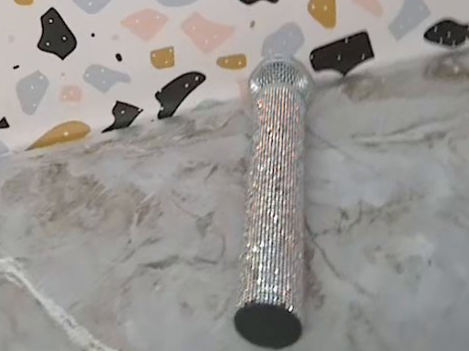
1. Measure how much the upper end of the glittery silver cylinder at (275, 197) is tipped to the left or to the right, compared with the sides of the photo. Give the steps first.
Ends: upper (277, 57); lower (273, 347)
Result: right by 1 degree
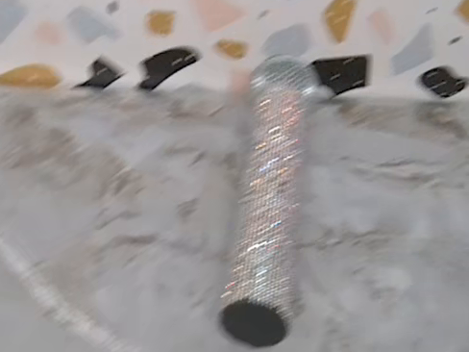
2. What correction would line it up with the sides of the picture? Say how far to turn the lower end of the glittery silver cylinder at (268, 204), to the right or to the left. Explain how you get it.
Ends: lower (253, 347); upper (284, 57)
Result: turn it right by 6 degrees
